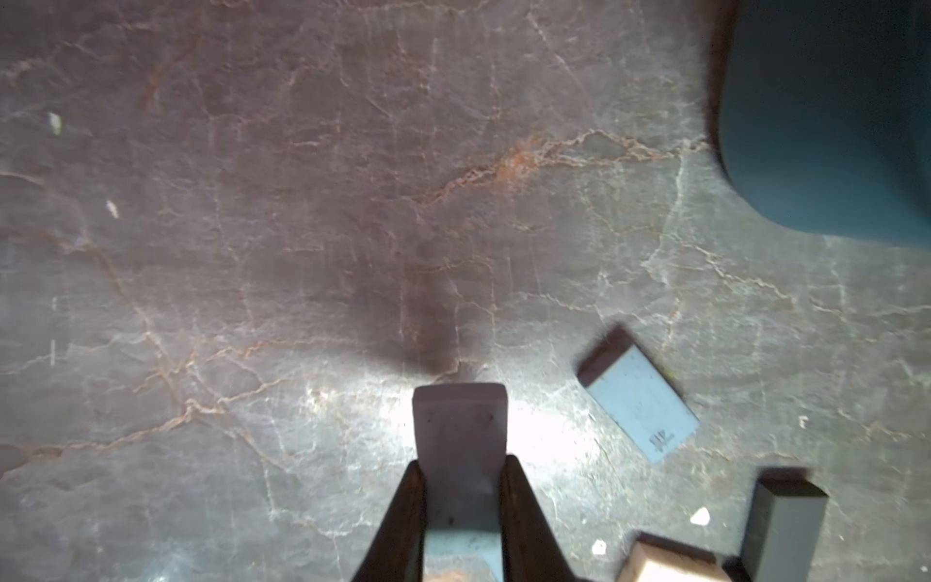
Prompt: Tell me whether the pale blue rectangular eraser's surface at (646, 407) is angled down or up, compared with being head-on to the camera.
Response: down

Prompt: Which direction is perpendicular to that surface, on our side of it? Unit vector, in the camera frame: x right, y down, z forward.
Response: x=0.05, y=0.20, z=-0.98

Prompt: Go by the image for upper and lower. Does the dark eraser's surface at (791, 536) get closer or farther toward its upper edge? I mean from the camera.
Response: closer

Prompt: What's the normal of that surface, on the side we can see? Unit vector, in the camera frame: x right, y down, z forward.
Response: x=0.04, y=0.20, z=-0.98

